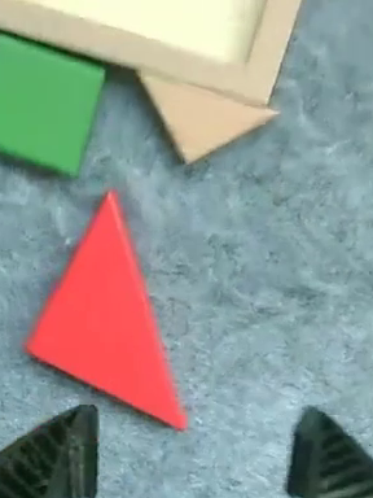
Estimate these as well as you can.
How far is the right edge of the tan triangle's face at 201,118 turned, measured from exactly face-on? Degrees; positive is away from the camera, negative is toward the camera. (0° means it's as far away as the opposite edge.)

3

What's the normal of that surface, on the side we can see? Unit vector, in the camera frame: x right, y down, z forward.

[0.03, 0.17, -0.98]

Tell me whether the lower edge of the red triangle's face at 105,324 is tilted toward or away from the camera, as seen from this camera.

Away

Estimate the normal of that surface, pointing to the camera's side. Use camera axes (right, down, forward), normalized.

[0.03, 0.18, -0.98]

